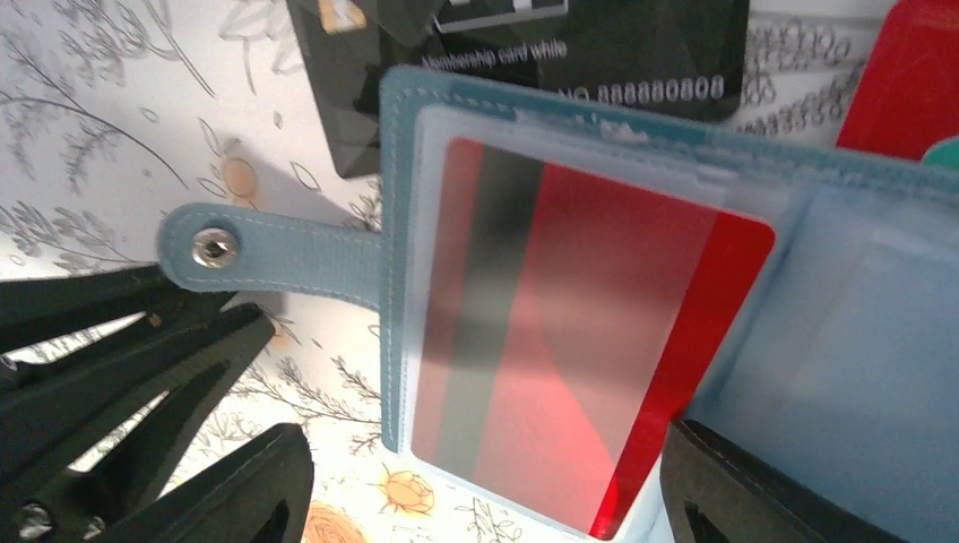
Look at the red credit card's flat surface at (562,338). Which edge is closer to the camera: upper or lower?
the upper edge
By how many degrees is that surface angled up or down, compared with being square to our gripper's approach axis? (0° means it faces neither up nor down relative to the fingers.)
2° down
